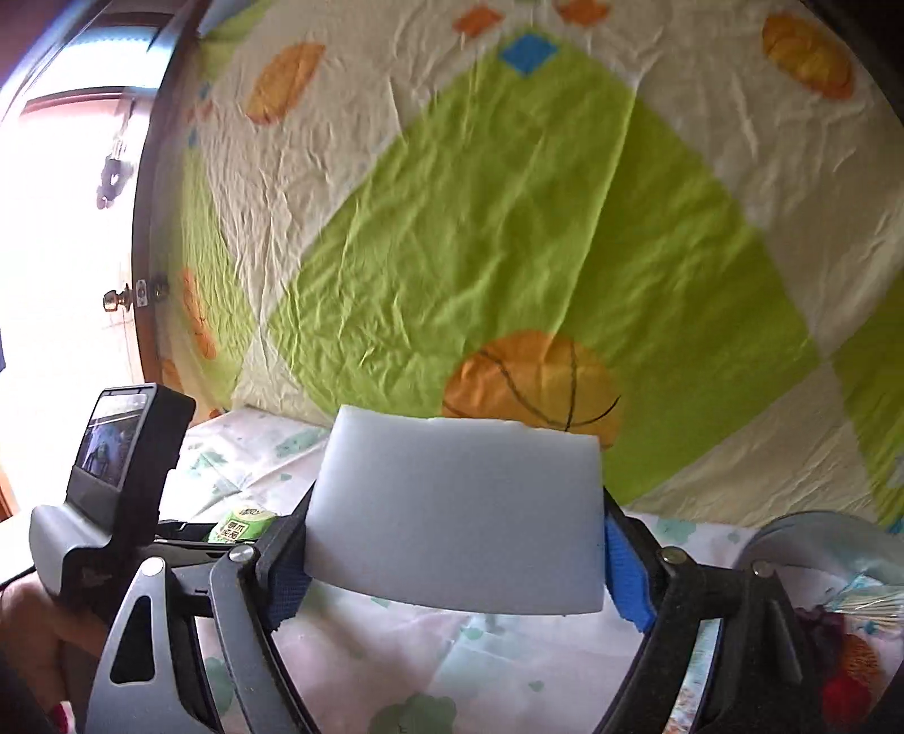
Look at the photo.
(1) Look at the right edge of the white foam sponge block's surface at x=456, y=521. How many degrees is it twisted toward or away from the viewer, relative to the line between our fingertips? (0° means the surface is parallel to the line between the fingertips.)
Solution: 2° away from the viewer
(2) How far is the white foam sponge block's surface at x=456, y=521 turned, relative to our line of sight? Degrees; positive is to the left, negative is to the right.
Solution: -2
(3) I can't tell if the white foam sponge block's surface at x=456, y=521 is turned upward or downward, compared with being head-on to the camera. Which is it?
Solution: upward
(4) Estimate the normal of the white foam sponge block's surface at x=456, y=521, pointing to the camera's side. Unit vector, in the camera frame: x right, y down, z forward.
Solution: [0.03, -0.56, -0.83]
